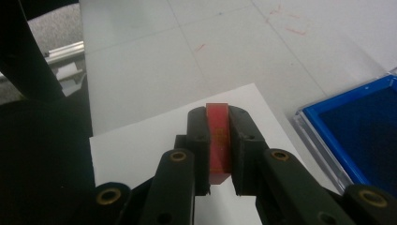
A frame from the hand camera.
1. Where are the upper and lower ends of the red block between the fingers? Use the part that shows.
[218, 103] and [221, 184]
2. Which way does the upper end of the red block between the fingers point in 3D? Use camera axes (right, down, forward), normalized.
[0.01, -0.87, 0.49]
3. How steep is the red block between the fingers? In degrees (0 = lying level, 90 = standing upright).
2°
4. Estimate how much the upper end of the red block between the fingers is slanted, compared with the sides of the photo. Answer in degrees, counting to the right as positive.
-2
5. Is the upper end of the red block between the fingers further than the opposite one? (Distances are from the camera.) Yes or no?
yes
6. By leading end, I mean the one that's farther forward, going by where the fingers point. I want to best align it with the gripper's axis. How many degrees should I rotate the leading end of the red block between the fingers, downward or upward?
turn it 43° downward
